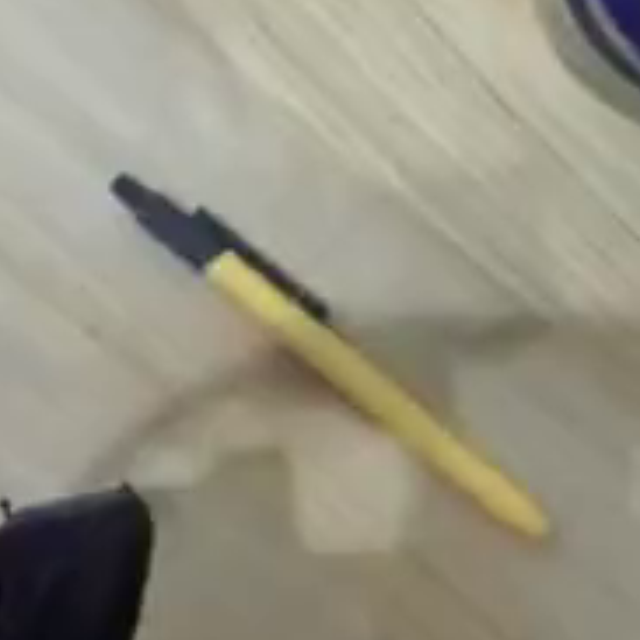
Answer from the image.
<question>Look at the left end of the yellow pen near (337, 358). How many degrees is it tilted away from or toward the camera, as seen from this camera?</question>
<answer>0°</answer>
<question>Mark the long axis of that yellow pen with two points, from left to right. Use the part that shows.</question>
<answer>(122, 173) and (544, 537)</answer>
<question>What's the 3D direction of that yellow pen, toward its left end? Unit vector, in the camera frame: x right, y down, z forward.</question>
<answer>x=-0.76, y=-0.65, z=0.04</answer>
